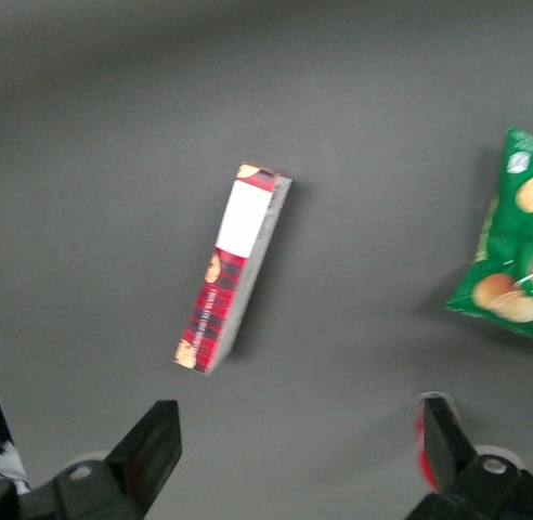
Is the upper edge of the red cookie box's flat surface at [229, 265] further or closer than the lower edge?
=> Closer.
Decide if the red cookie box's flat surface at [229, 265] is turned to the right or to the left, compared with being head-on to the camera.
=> To the left.
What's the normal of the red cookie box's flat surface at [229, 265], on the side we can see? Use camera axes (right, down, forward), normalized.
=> x=-0.17, y=0.14, z=-0.98
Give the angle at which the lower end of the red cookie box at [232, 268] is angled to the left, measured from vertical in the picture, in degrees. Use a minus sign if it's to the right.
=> 18
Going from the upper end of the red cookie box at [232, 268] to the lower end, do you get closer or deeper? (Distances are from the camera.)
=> Deeper.
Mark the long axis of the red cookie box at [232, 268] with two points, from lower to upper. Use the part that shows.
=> [198, 372] and [265, 167]
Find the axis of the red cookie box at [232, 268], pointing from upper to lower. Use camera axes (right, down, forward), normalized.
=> x=-0.32, y=0.93, z=0.20
